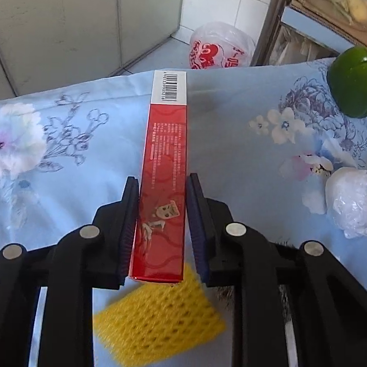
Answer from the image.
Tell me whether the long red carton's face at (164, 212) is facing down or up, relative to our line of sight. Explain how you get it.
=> Normal (right, down, forward): [-0.03, -0.45, -0.89]
Result: Up.
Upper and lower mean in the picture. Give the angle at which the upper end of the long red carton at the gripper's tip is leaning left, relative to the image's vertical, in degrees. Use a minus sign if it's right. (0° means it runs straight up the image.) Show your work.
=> Ends: upper (169, 70); lower (158, 282)
Result: -3
